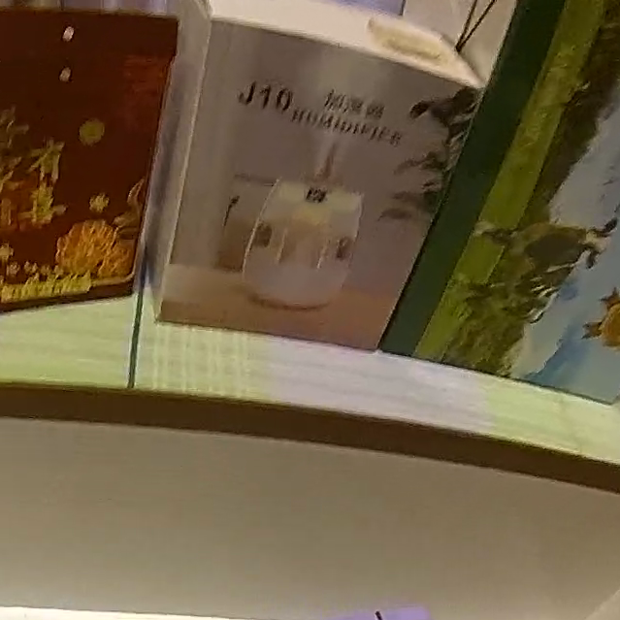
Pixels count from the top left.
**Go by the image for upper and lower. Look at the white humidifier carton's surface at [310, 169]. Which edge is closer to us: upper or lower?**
Upper

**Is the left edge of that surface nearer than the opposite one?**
Yes

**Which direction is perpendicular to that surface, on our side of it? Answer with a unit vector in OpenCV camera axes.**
(0.20, 0.60, -0.77)

